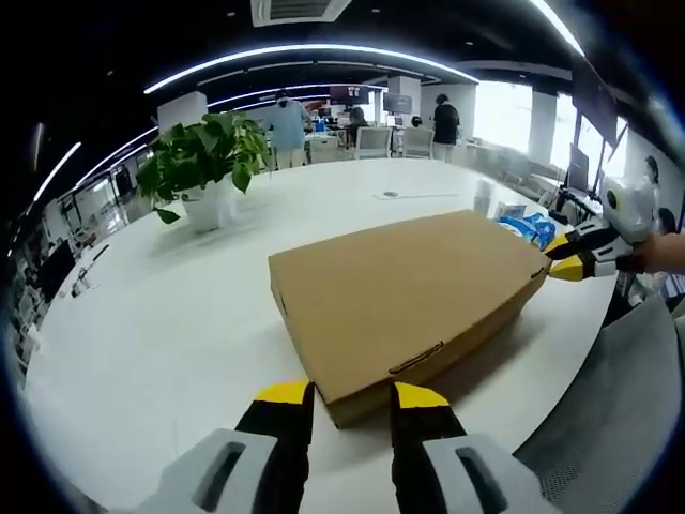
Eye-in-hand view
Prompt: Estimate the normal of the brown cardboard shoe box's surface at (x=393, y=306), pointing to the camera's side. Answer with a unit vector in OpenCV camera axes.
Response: x=-0.05, y=-0.81, z=-0.58

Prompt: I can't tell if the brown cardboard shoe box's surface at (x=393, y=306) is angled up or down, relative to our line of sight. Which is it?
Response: Up

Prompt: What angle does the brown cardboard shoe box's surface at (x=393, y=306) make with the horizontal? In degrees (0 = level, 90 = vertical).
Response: 1°

